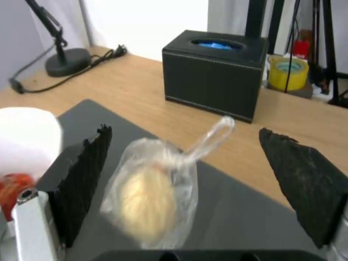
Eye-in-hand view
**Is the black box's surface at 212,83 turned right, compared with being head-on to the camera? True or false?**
false

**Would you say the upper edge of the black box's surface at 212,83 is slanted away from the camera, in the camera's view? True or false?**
false

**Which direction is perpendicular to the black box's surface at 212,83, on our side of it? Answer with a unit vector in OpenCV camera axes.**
(-0.47, 0.56, -0.69)

